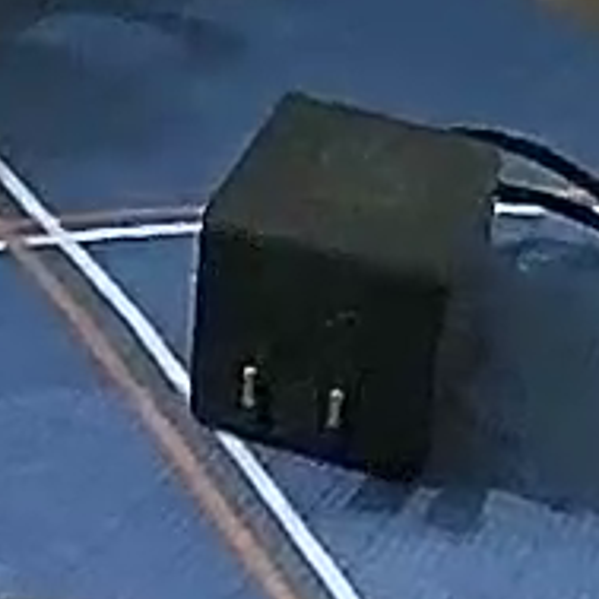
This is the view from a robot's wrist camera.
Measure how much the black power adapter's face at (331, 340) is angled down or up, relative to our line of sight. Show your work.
Normal (right, down, forward): [-0.18, 0.41, -0.89]
Result: down by 26°

